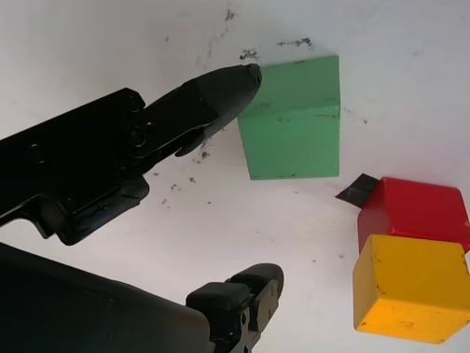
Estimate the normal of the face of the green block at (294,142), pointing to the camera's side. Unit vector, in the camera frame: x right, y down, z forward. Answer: (-0.12, 0.69, -0.72)
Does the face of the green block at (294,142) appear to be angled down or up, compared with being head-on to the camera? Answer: down
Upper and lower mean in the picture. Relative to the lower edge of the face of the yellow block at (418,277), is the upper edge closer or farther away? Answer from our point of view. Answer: farther away
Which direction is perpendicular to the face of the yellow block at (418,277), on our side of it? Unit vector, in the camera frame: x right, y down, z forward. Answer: (0.00, -0.70, -0.72)
